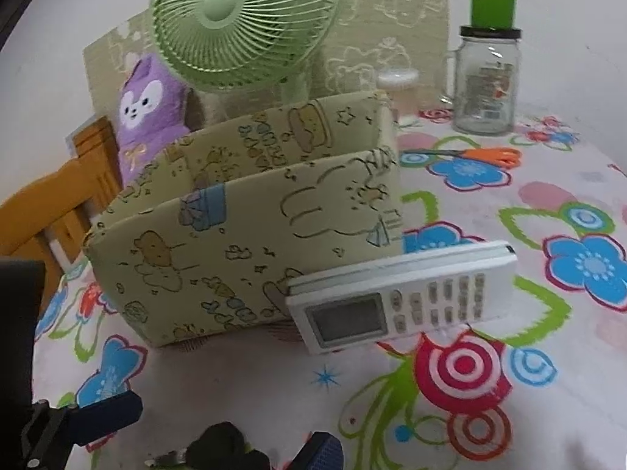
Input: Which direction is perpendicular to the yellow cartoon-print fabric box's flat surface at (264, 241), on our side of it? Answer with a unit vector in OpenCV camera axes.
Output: (-0.06, 0.57, -0.82)
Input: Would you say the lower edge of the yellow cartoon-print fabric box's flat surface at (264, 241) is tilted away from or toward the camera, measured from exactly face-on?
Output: away from the camera
